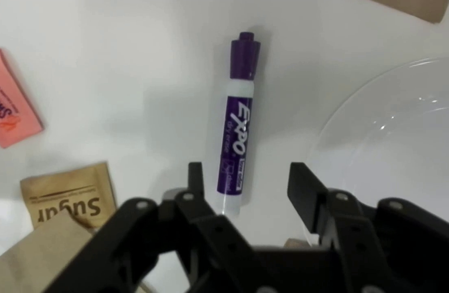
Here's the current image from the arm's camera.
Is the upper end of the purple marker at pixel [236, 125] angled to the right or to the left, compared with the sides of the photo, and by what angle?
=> right by 7°
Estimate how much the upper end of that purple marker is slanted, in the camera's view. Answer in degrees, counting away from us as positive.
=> -8
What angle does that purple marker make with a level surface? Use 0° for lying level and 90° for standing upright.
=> 0°
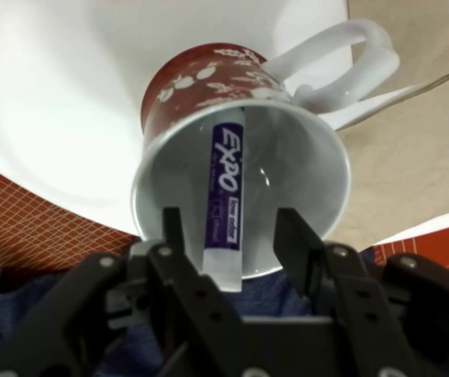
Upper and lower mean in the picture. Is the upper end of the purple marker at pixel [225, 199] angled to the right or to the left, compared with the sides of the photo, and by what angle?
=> right by 3°
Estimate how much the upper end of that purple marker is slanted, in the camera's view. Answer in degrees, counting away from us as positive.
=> 15
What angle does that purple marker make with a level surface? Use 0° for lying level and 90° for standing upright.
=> 48°
